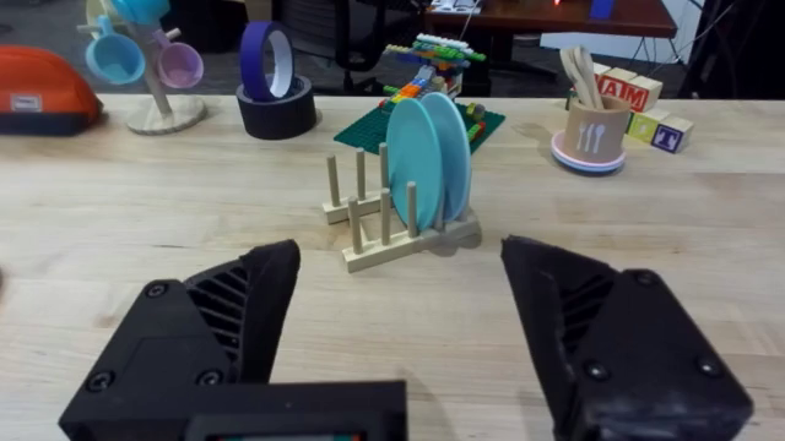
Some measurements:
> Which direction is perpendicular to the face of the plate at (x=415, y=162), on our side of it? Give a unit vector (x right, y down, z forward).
[-0.94, 0.13, -0.32]
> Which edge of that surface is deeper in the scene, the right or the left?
the left edge
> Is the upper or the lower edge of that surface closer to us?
the upper edge
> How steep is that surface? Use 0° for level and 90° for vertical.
82 degrees
